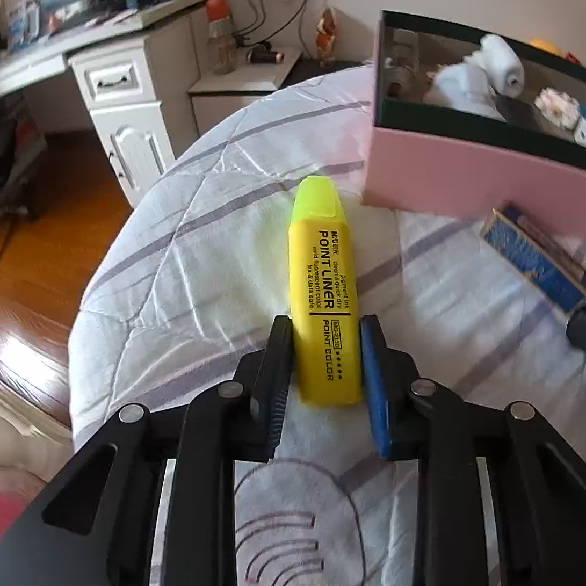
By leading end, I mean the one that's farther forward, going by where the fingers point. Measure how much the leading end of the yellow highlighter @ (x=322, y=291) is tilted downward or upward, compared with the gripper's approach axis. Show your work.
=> Ends: upper (x=314, y=175); lower (x=330, y=405)
Axis, lower to upper (right, down, forward): [-0.03, -0.93, 0.38]
Fingers: [0.07, -0.41, 0.91]
Result: 44° up.
